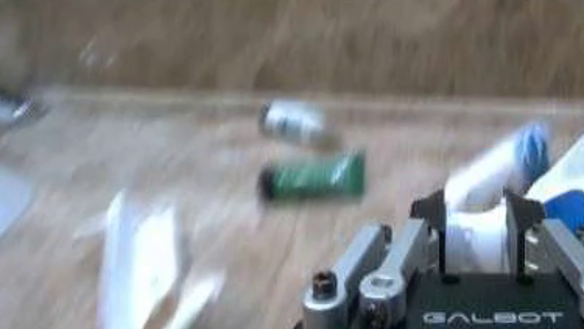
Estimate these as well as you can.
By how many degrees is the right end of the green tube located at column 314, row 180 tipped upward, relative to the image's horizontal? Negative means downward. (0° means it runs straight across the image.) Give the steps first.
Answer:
Ends: right column 366, row 174; left column 259, row 186
Result: 7
